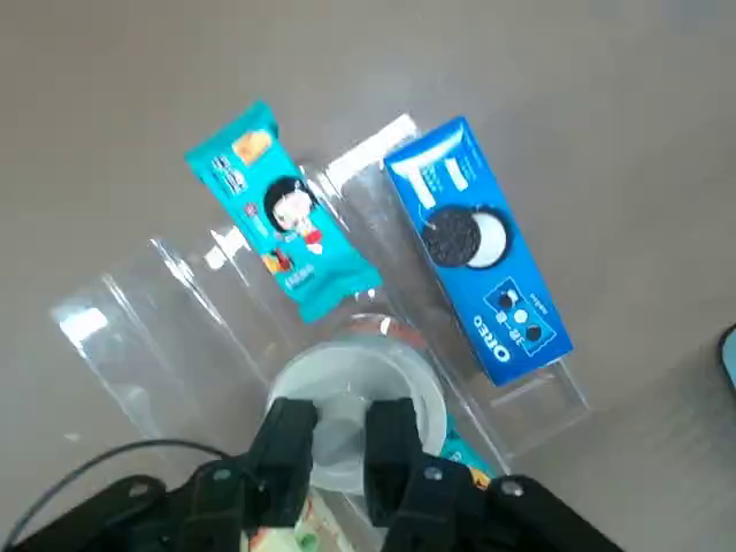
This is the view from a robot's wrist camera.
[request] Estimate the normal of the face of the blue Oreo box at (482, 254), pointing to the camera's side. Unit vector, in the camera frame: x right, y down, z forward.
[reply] (-0.02, 0.13, -0.99)
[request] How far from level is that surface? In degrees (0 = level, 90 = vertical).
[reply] 1°
